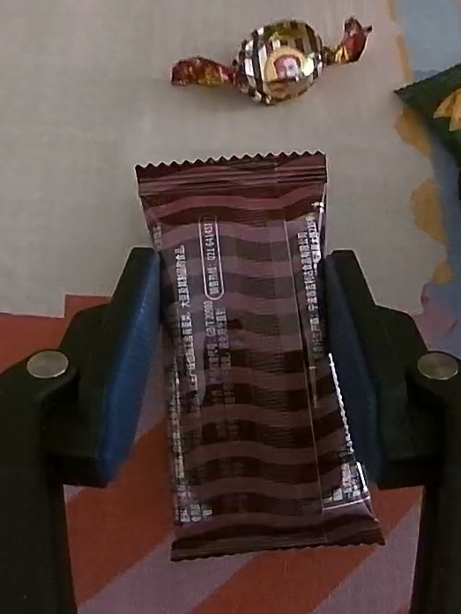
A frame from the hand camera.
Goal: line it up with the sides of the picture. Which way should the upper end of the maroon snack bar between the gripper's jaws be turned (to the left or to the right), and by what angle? turn it 7 deg to the right
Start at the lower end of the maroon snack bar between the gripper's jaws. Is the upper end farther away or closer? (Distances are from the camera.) farther away
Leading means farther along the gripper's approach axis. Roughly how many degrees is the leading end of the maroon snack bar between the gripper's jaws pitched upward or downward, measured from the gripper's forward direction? 41 deg upward
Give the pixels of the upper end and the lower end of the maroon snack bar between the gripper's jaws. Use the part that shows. (225, 155) and (278, 561)
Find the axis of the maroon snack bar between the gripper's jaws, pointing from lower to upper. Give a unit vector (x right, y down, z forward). x=-0.11, y=-0.96, z=0.25
